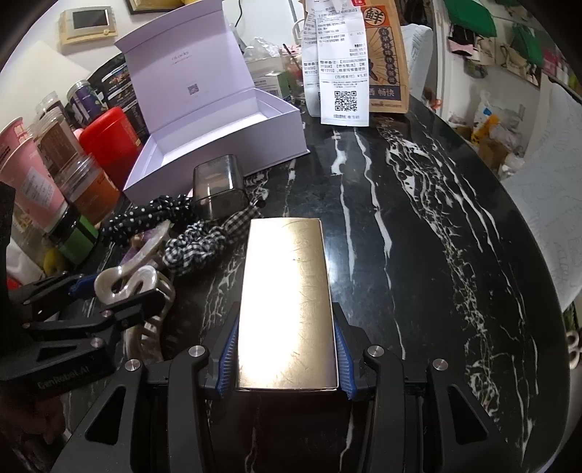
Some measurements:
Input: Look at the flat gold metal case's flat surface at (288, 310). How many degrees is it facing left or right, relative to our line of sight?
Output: 0 deg
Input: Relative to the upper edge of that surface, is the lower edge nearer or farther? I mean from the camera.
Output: nearer
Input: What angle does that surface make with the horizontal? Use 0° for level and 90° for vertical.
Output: 11 deg
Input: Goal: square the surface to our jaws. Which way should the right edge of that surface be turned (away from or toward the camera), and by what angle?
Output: 0 deg
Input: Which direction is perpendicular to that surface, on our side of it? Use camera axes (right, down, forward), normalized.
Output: (0.01, -0.66, -0.76)
